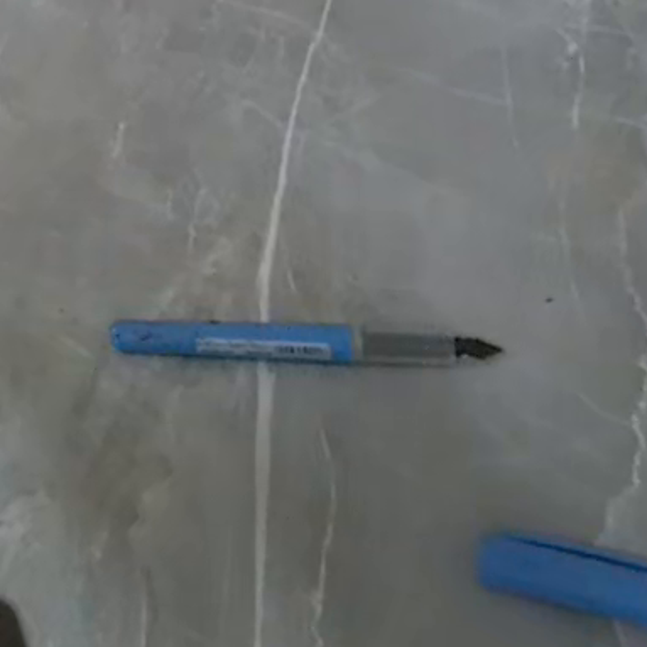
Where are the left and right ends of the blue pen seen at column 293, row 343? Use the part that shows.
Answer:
column 110, row 335 and column 499, row 352
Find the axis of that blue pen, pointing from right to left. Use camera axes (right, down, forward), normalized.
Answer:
(-1.00, 0.01, 0.03)
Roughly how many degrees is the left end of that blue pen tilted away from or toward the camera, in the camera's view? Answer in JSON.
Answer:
{"direction": "away", "degrees": 3}
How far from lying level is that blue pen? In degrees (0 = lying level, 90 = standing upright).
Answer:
1 degree
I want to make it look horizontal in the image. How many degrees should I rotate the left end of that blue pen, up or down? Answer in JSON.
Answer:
{"turn": "down", "degrees": 3}
